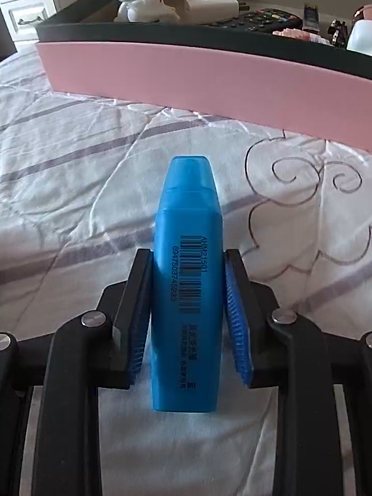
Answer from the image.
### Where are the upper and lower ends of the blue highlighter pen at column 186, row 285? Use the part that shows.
column 188, row 155 and column 184, row 413

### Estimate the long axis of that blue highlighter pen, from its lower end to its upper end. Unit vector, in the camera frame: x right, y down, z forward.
(0.02, -0.97, 0.23)

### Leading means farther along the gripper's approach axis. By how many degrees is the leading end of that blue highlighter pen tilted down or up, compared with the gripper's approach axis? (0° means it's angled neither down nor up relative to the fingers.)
up by 50 degrees

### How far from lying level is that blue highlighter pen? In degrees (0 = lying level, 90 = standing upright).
15 degrees

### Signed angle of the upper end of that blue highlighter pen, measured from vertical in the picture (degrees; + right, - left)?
1

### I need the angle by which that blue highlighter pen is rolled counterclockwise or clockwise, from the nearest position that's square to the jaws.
clockwise by 1 degree

